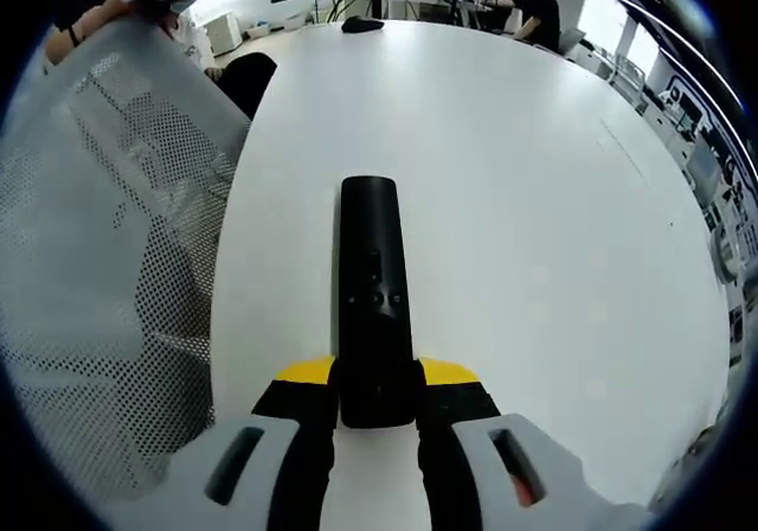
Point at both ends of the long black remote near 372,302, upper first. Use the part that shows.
367,176 and 378,427
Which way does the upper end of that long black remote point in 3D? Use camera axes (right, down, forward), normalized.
(-0.05, -0.93, 0.37)
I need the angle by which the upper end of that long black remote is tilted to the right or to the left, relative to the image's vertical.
Left by 2 deg
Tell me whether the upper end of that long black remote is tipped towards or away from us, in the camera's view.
Away
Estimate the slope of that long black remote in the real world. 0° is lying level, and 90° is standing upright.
1 deg
